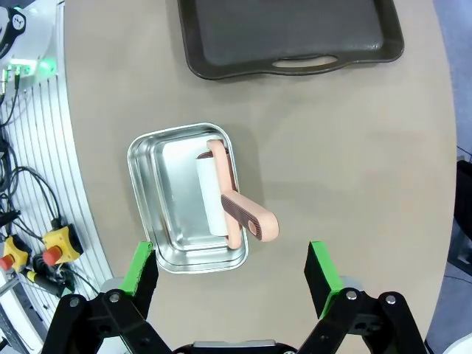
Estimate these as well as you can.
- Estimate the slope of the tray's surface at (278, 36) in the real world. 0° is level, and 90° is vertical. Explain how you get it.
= Normal (right, down, forward): (-0.07, 0.19, -0.98)
Up: (-0.07, 0.21, -0.98)
Result: 1°.
